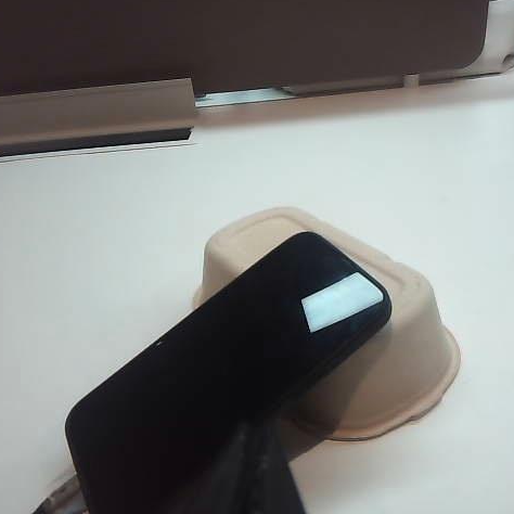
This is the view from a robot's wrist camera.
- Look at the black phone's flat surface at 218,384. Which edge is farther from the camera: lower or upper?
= upper
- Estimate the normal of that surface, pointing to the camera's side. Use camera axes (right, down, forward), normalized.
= [-0.35, -0.63, -0.69]
